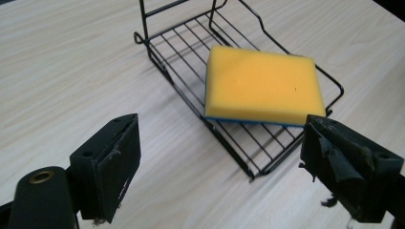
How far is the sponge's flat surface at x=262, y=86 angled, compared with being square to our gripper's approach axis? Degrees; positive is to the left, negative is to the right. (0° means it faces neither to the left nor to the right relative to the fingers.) -8
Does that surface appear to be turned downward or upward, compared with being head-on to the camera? up
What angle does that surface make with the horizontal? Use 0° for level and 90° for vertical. 1 degree
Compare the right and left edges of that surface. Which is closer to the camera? left
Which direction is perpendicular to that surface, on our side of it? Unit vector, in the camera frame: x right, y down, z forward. x=0.10, y=-0.41, z=-0.91
